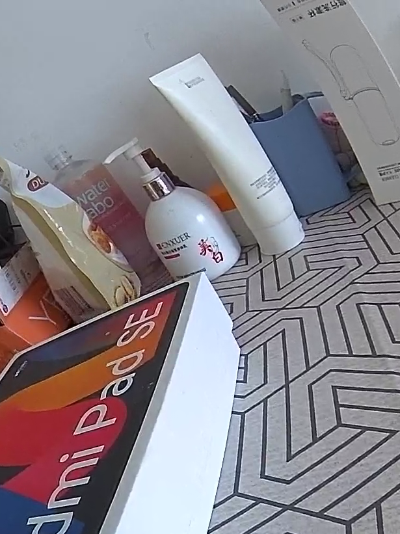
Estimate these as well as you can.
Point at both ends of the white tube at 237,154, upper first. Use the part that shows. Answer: 180,62 and 285,251
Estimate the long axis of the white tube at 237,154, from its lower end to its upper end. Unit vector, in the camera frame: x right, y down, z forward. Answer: x=-0.43, y=-0.86, z=-0.26
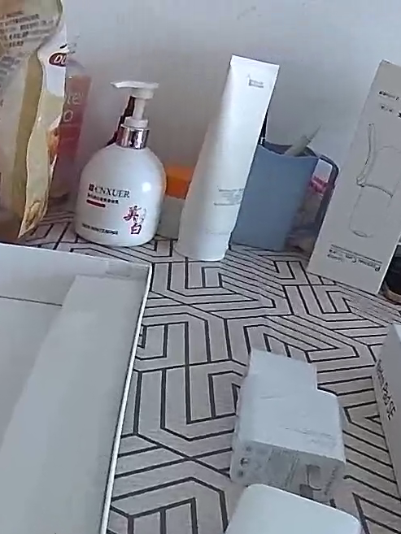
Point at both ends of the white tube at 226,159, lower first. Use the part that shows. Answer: 194,259 and 262,61
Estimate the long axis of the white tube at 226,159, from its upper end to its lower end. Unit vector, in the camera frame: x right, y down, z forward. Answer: x=-0.26, y=0.92, z=0.28
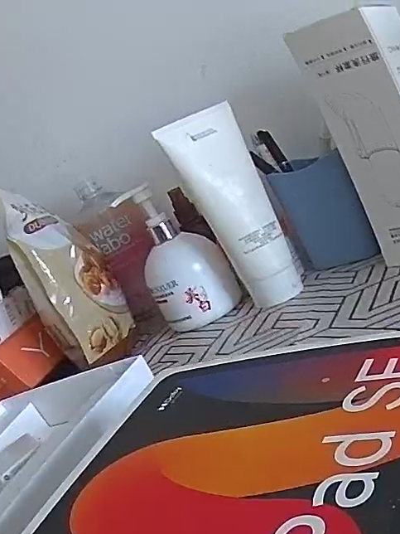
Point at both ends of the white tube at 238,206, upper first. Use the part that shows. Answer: 192,113 and 282,302
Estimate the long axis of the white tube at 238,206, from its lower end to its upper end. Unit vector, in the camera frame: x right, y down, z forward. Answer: x=-0.42, y=-0.90, z=-0.11
